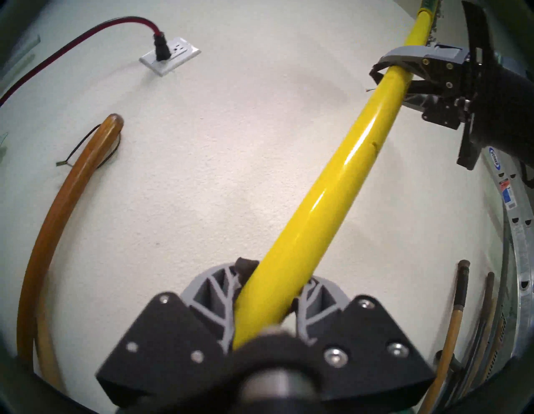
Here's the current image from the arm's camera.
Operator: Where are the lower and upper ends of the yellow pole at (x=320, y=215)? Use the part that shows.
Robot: (x=233, y=347) and (x=403, y=69)
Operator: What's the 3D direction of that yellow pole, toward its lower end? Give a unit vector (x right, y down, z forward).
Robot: (-0.57, 0.78, -0.26)
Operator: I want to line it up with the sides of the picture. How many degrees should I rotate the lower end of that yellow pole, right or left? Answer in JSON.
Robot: {"turn": "right", "degrees": 31}
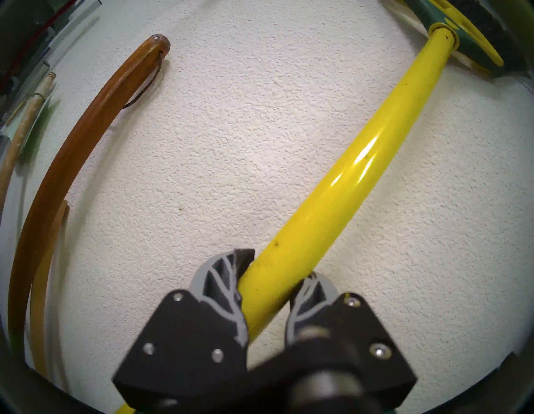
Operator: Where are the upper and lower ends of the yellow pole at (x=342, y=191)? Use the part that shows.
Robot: (x=446, y=28) and (x=235, y=327)
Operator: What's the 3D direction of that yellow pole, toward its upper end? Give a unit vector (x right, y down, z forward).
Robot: (0.63, -0.76, 0.13)
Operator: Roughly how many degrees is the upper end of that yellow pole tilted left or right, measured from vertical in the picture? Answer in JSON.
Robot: {"direction": "right", "degrees": 35}
